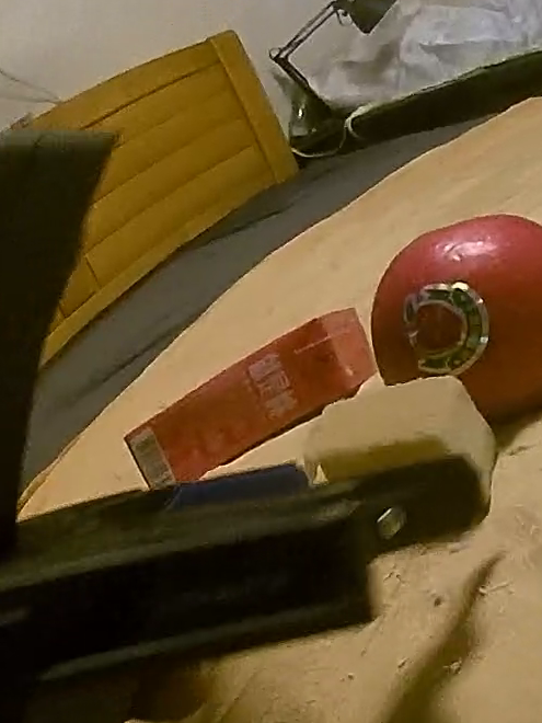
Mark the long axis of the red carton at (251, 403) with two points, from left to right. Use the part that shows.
(140, 472) and (369, 342)
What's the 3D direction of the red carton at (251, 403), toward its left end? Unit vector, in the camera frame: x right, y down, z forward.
x=-0.81, y=0.39, z=0.43
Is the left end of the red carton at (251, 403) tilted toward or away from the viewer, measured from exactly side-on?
away from the viewer
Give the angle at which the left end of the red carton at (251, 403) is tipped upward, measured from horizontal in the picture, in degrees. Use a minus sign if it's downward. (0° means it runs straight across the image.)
-30
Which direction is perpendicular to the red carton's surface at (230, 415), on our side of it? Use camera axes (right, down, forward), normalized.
x=-0.41, y=0.17, z=-0.90
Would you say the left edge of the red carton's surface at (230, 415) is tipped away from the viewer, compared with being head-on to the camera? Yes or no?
yes
